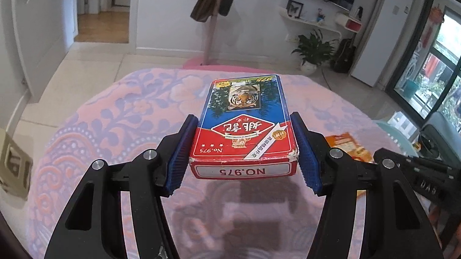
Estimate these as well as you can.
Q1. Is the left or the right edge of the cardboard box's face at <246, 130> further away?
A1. Left

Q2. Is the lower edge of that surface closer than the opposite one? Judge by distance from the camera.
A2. Yes

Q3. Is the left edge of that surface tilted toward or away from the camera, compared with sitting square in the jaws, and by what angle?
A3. Away by 7 degrees

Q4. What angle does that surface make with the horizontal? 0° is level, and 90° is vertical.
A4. 22 degrees

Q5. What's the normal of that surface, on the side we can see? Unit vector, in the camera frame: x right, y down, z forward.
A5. [-0.15, -0.71, -0.69]

